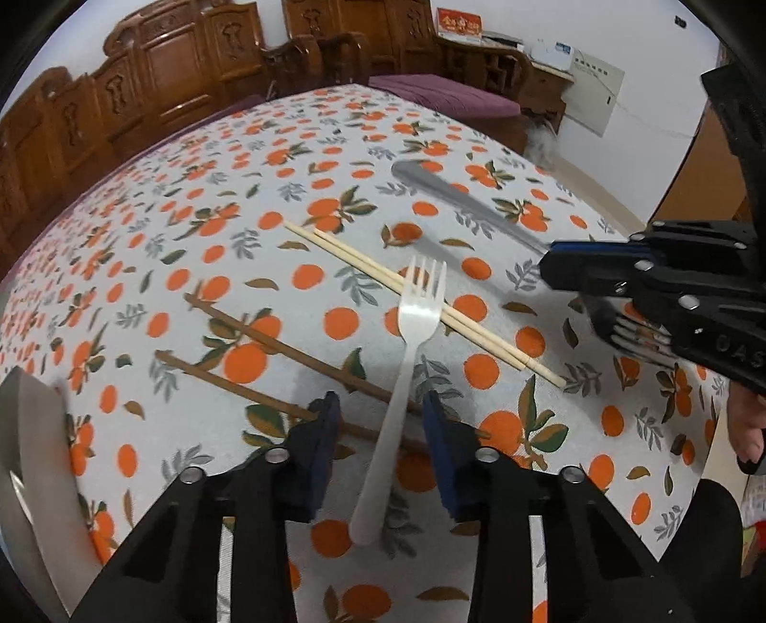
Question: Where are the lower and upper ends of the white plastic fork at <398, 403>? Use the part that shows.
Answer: <360, 545> and <430, 258>

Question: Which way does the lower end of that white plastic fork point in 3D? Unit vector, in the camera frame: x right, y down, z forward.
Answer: (-0.24, 0.82, -0.52)

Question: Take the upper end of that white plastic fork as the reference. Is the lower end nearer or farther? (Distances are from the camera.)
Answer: nearer

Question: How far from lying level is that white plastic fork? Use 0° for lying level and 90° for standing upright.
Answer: 1°

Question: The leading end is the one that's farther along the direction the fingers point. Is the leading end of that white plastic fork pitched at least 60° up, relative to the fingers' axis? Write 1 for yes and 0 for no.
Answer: 0

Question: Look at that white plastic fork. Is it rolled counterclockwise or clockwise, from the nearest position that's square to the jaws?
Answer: clockwise

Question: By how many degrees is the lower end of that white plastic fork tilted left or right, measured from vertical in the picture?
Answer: 14° left

